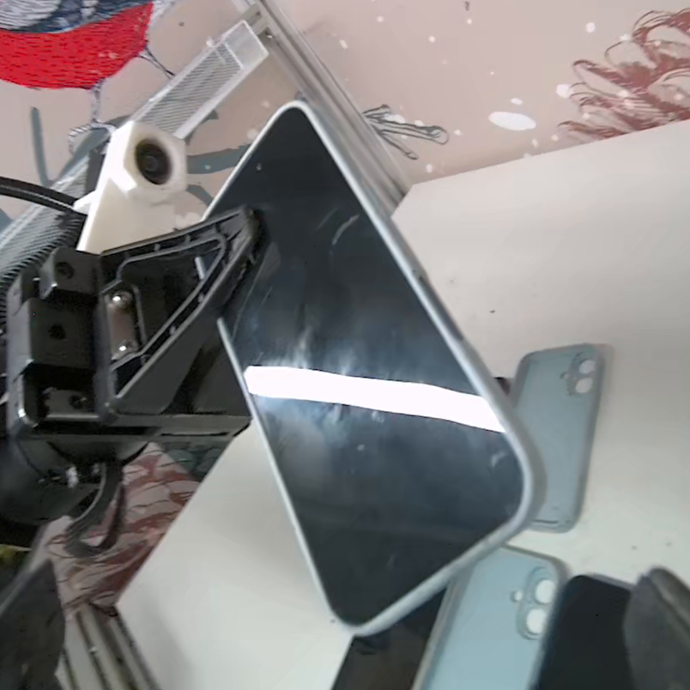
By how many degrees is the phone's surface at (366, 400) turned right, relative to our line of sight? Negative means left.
-40
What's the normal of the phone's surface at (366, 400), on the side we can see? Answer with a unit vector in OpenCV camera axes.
[-0.67, -0.08, -0.74]
